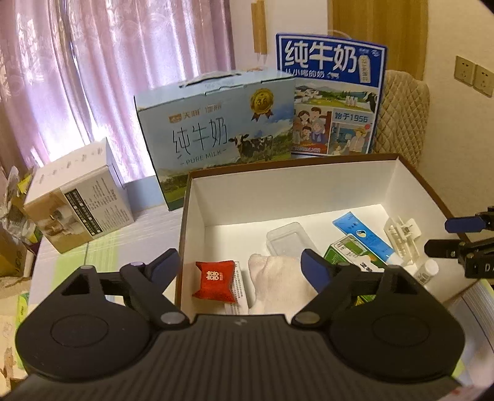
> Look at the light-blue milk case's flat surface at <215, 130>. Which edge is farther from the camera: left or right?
the right edge
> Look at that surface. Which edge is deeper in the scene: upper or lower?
the lower edge
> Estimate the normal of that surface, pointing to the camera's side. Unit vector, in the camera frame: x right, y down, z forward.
[0.46, 0.59, -0.66]
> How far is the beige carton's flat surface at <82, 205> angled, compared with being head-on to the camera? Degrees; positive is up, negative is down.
-36
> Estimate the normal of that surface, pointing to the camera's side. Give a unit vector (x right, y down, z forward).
[0.52, 0.57, -0.63]
